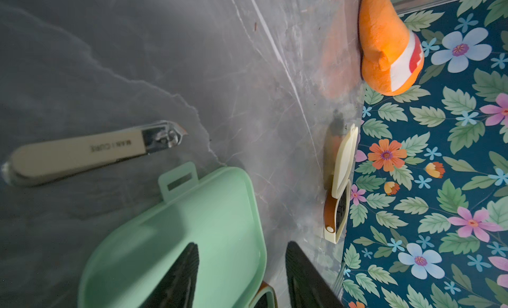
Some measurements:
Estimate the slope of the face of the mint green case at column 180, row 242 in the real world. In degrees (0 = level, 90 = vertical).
2 degrees

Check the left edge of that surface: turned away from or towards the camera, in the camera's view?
towards

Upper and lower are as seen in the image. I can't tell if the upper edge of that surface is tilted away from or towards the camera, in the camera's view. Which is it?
towards

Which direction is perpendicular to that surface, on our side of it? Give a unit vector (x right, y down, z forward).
x=0.76, y=0.11, z=-0.63

